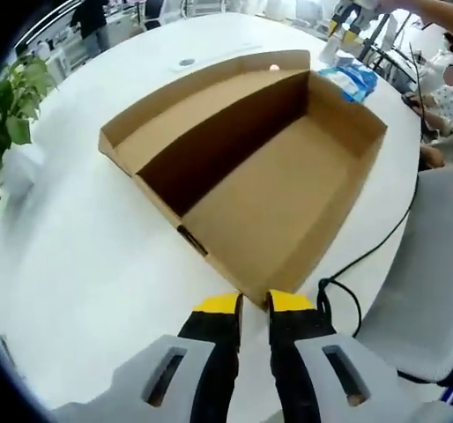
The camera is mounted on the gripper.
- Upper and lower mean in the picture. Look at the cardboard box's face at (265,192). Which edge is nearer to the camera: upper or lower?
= The lower edge.
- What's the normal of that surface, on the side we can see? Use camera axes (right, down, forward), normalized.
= [0.01, -0.32, -0.95]
